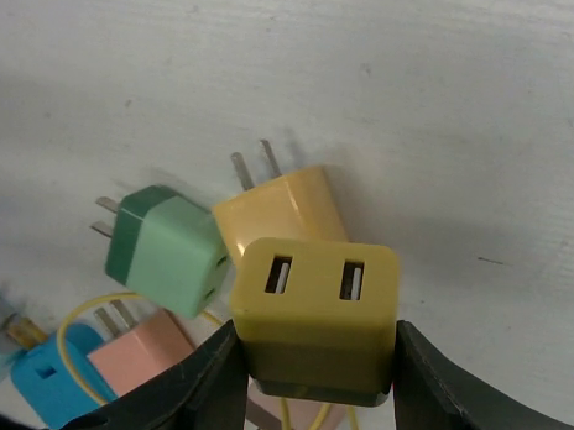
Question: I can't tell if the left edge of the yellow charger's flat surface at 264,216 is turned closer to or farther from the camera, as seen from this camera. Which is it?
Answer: farther

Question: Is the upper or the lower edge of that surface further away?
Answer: lower

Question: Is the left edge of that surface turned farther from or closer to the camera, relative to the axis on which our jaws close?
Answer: farther

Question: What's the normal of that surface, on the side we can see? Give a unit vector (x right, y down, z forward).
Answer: x=-0.34, y=0.18, z=-0.92

